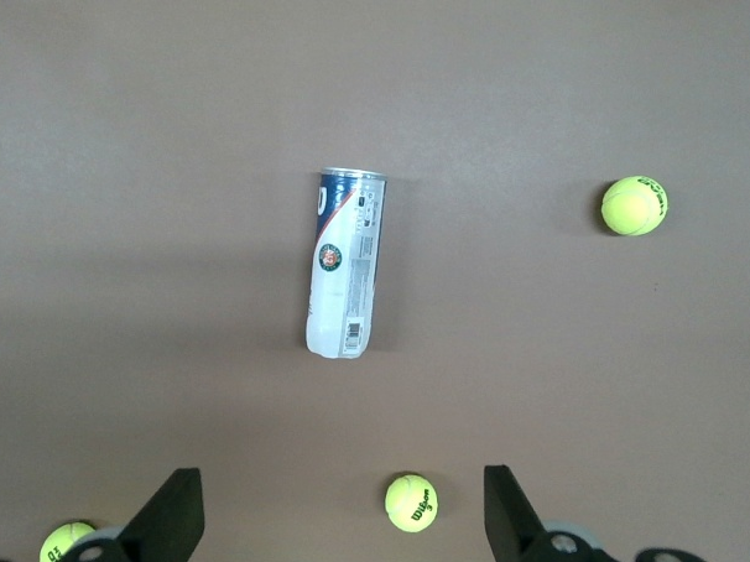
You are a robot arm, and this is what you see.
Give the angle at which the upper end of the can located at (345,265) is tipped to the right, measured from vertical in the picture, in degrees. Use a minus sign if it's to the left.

6

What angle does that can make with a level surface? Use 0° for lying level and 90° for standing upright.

1 deg

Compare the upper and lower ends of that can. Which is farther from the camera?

Lower

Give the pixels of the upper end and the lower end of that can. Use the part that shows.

(354,169) and (336,358)

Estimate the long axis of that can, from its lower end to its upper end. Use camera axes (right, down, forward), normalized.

(0.11, -0.98, -0.19)

